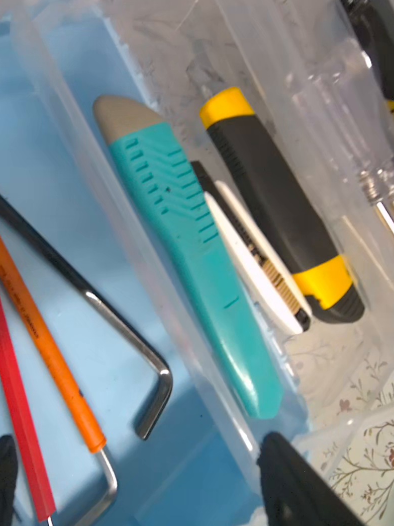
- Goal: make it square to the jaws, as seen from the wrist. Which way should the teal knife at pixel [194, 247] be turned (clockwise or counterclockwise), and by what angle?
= turn it 29 degrees clockwise
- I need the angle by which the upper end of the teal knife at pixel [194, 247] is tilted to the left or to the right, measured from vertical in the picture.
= 25 degrees to the left
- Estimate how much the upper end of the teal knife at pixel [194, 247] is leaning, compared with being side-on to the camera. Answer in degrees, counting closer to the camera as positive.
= 11
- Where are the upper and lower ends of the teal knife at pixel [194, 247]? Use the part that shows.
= [118, 84] and [272, 417]
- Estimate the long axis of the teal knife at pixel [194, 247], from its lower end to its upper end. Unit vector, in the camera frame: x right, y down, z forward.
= (-0.43, -0.88, -0.19)
